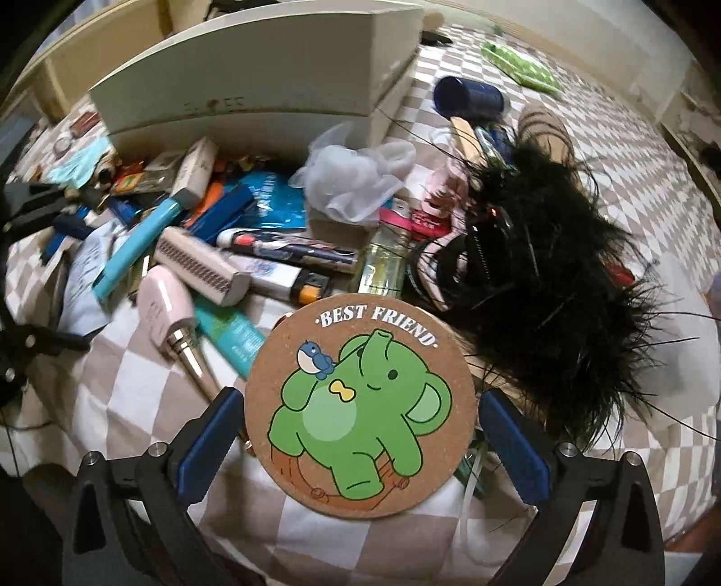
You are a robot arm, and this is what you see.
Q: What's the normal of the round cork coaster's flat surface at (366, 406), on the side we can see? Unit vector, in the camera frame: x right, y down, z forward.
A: (-0.03, -0.33, -0.94)
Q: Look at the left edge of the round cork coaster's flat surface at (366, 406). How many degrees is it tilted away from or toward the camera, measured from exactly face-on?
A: away from the camera by 1 degree
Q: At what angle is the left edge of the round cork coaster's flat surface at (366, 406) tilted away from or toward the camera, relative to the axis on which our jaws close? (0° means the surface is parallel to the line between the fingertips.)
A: away from the camera by 1 degree
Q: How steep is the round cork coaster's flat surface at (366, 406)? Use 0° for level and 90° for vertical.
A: 6 degrees
